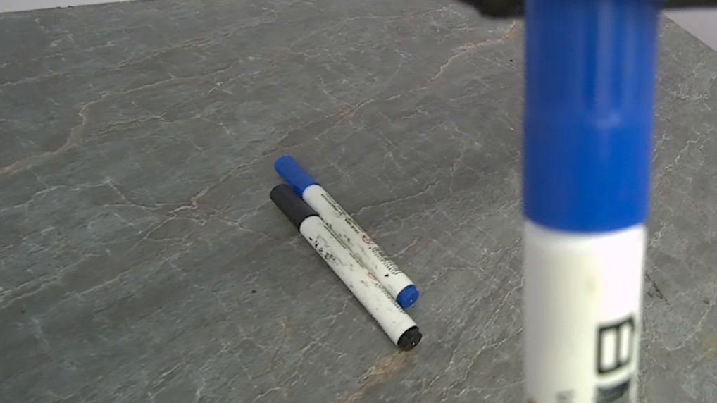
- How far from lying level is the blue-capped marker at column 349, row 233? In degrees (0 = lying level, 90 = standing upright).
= 1 degree
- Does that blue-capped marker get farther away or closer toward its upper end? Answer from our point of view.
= Farther away
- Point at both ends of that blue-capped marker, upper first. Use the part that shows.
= column 279, row 157 and column 414, row 303
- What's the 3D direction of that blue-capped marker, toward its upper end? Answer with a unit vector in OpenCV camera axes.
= x=-0.55, y=-0.57, z=0.62
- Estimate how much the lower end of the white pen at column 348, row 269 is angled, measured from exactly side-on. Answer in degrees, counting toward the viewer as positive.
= 35
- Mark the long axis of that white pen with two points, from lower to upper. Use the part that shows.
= column 415, row 345 and column 275, row 186
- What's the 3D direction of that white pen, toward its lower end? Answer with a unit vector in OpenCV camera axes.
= x=0.54, y=0.57, z=-0.62
